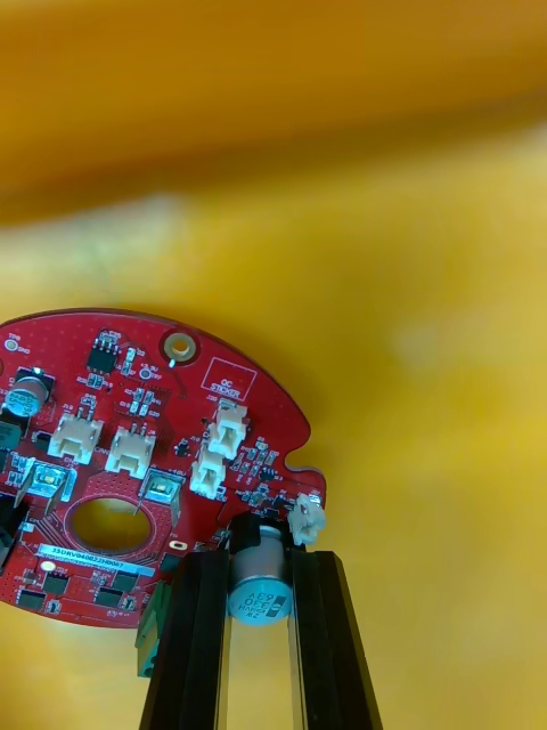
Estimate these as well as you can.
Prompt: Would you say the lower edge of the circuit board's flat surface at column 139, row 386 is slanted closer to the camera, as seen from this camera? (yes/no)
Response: no

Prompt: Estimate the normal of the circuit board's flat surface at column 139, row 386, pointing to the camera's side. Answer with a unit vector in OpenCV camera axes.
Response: x=0.11, y=0.38, z=-0.92

